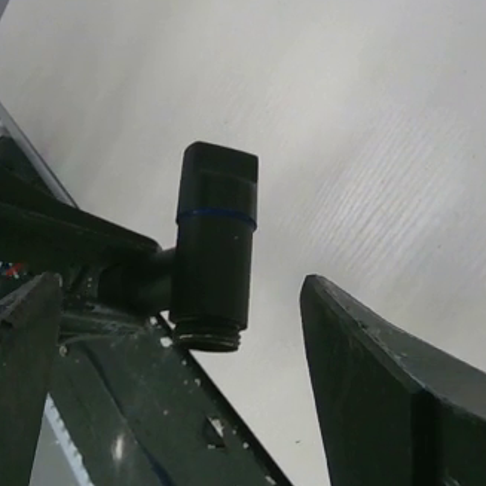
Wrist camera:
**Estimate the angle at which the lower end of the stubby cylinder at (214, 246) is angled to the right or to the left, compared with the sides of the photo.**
left by 4 degrees

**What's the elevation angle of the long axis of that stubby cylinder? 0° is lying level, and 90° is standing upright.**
8 degrees

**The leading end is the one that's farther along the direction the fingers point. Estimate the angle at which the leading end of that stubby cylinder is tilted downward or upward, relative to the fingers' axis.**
up by 19 degrees

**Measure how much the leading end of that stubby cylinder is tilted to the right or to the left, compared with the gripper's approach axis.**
right by 5 degrees

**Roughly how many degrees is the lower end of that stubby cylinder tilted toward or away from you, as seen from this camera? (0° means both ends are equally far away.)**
toward by 18 degrees

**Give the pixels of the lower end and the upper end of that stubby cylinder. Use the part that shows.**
(206, 350) and (221, 144)

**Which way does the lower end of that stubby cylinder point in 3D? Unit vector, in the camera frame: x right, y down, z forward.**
x=-0.06, y=0.95, z=-0.30

